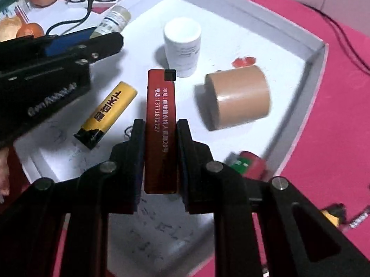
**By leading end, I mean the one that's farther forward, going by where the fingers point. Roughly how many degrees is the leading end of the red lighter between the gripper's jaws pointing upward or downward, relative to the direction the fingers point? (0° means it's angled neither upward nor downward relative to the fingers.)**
up by 37°

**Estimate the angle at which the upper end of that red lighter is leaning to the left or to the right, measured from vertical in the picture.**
left by 1°

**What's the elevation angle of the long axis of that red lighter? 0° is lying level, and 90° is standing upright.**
0°

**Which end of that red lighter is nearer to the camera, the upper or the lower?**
lower

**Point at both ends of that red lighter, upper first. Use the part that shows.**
(159, 69) and (162, 194)

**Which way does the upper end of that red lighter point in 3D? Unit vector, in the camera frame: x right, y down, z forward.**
x=-0.07, y=-0.94, z=0.32

